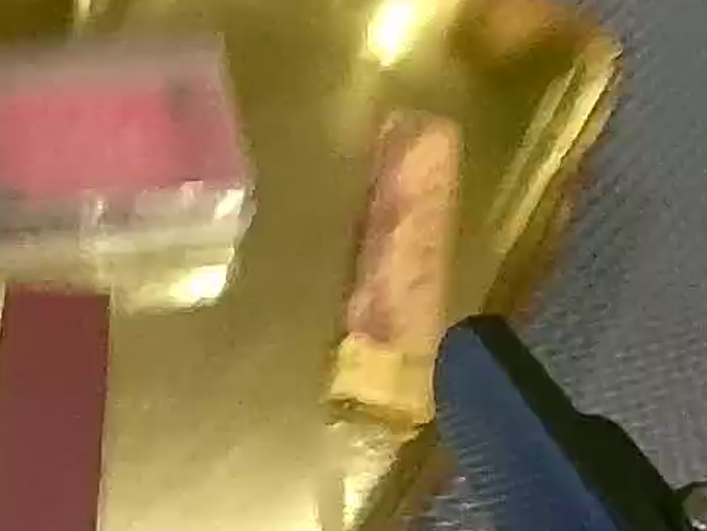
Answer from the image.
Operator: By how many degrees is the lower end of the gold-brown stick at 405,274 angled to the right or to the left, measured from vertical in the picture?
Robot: 10° left
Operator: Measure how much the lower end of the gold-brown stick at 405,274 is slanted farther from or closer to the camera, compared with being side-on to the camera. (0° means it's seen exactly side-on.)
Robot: 33° closer
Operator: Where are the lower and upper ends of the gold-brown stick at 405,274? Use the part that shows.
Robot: 372,432 and 430,114
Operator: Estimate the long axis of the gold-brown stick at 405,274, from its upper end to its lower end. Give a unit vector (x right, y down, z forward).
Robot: (-0.17, 0.83, -0.53)
